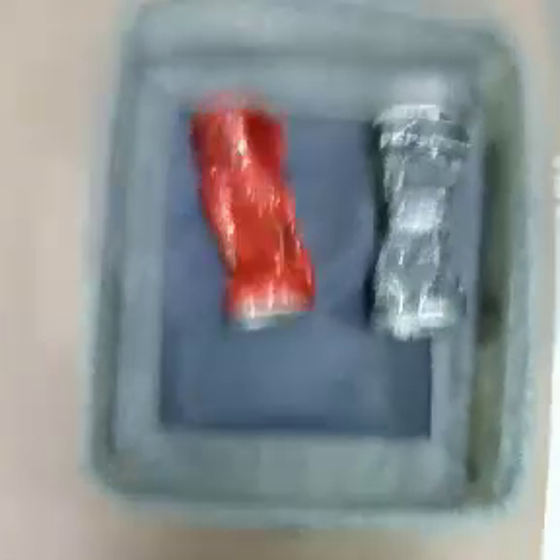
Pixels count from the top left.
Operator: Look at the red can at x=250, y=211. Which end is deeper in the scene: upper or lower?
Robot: upper
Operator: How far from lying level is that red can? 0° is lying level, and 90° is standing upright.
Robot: 4°
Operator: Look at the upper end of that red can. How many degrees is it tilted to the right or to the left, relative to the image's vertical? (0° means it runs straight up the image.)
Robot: 12° left
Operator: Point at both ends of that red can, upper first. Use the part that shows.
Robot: x=226, y=99 and x=275, y=322
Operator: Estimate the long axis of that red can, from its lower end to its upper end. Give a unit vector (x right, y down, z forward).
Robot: [-0.21, -0.95, 0.23]
